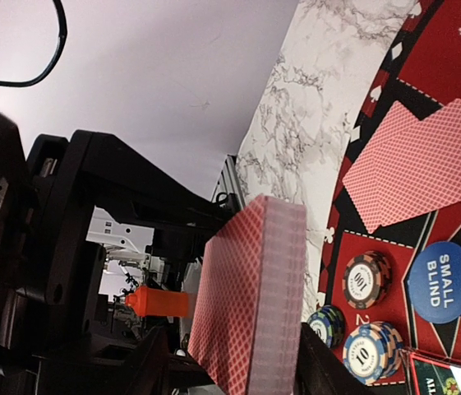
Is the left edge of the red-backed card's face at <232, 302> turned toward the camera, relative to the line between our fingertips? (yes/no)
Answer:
no
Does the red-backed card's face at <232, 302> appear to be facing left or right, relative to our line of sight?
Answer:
left
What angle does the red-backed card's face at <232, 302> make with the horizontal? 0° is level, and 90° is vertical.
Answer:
3°
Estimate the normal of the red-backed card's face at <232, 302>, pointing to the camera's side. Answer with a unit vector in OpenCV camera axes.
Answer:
[-0.94, -0.23, -0.27]
